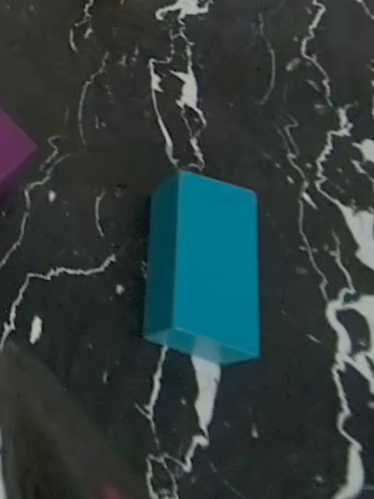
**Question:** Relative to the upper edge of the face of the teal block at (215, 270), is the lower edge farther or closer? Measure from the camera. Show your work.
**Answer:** Normal (right, down, forward): [0.43, -0.25, -0.87]
Result: Closer

